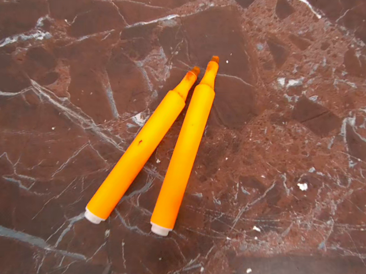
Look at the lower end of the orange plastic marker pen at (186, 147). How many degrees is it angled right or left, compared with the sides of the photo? left by 18°
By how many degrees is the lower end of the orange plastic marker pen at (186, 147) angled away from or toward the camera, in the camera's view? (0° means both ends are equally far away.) toward by 13°
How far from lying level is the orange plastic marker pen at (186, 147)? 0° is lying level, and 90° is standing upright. 0°
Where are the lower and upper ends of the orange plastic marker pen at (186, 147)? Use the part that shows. (157, 234) and (216, 56)
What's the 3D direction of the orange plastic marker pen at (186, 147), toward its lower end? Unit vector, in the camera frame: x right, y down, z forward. x=-0.33, y=0.92, z=-0.23
